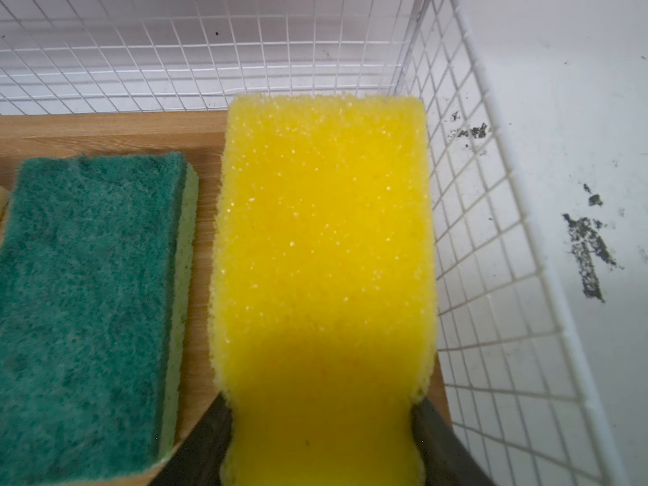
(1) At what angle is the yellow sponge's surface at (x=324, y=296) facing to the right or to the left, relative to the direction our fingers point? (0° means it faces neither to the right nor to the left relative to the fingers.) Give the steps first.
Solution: Normal (right, down, forward): [0.01, -0.15, -0.99]
Fingers: [-0.02, -0.50, 0.87]
Result: 1 deg left.
